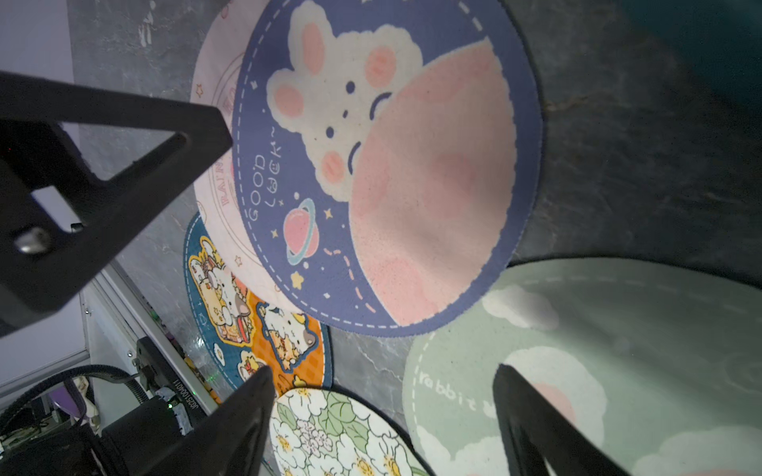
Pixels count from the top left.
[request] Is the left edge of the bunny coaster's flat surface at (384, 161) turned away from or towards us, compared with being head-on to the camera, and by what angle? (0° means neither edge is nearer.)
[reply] 27° away
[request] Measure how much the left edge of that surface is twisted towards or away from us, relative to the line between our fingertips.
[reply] 27° away
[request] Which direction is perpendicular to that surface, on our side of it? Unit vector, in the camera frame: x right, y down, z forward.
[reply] (-0.46, 0.25, -0.85)
